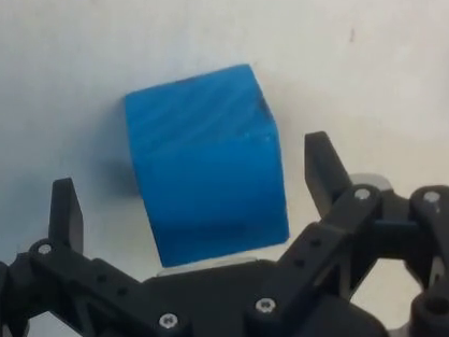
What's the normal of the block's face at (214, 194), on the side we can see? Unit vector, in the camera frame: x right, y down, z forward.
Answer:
(0.12, 0.52, -0.85)
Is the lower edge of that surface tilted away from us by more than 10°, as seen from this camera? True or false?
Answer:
true
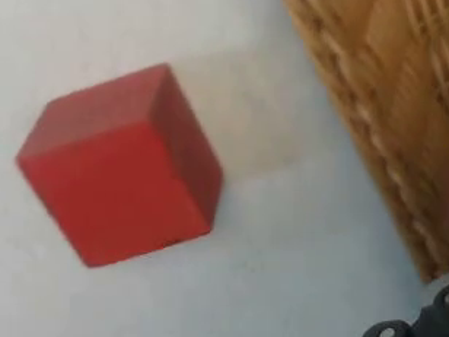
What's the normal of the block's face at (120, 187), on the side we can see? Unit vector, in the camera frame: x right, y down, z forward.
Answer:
(-0.10, 0.51, -0.85)
